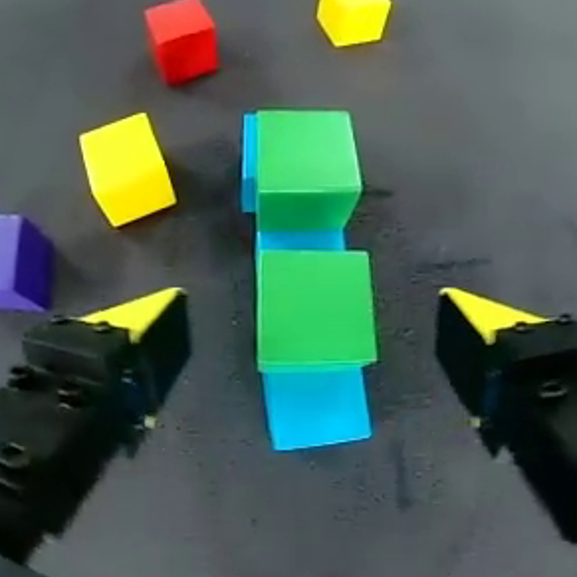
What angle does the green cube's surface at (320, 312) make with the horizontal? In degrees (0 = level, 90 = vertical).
6 deg
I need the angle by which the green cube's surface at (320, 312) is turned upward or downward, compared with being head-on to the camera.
up by 6 deg
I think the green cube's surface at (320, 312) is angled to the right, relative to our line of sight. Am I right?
yes
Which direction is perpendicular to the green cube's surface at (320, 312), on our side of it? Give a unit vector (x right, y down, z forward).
(0.07, -0.15, -0.99)
